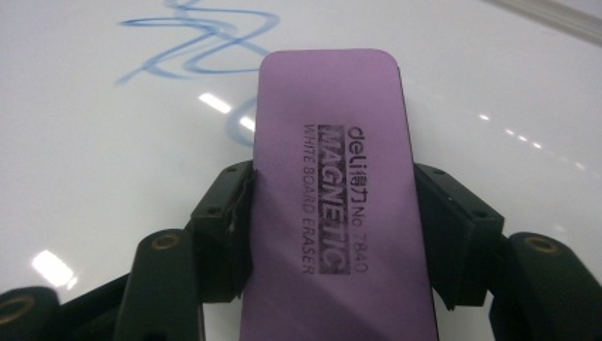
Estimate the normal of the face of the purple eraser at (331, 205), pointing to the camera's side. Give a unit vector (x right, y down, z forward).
(-0.05, -0.37, -0.93)
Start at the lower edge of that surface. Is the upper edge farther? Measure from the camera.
yes
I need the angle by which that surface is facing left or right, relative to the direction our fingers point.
left by 5°
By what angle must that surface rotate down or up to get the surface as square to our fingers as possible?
turn it down by 40°
